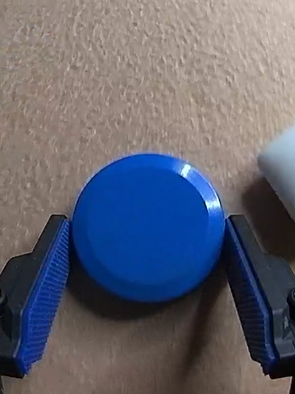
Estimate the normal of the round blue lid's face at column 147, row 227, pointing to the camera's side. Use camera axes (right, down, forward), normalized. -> [-0.07, -0.11, -0.99]
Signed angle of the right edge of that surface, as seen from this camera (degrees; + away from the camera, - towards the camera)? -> -4
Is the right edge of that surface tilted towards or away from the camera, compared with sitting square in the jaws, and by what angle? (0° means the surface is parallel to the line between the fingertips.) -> towards by 5°
